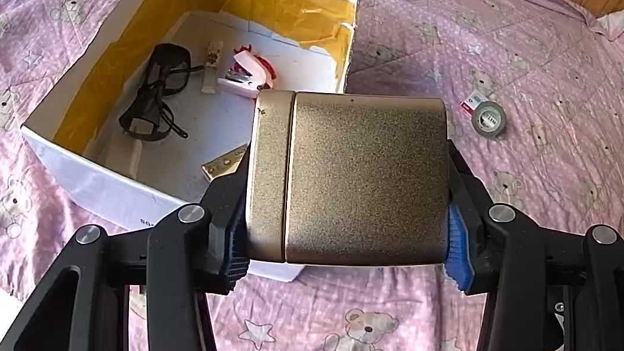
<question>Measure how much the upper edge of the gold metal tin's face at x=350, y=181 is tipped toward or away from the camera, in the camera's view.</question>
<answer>4° away from the camera</answer>
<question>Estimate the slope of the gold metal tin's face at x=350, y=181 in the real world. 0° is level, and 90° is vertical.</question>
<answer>26°</answer>
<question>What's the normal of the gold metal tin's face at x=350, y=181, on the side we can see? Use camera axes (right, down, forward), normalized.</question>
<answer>(-0.03, -0.08, -1.00)</answer>
